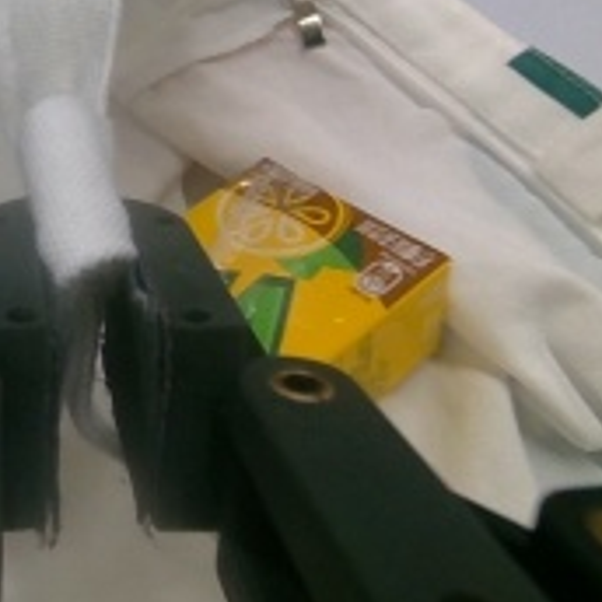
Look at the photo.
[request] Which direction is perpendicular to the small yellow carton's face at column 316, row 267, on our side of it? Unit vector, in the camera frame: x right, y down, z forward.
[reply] x=0.09, y=-0.59, z=-0.80
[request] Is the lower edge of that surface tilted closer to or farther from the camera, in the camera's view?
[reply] Closer to the camera.
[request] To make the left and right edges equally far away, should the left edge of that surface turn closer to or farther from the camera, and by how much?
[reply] Turn it farther from the camera by 7 degrees.
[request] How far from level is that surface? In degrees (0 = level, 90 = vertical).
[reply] 3 degrees.
